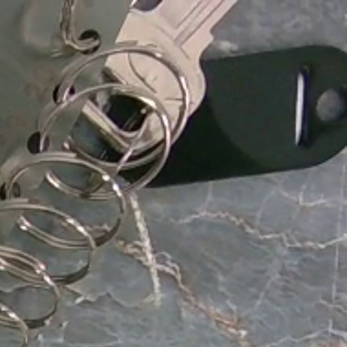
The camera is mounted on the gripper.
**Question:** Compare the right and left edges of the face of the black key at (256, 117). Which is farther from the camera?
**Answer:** Right

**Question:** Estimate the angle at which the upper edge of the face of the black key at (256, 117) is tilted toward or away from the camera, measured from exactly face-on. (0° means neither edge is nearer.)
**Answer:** Away by 4 degrees

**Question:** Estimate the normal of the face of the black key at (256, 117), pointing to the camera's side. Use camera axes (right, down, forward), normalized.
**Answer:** (0.50, -0.01, -0.86)

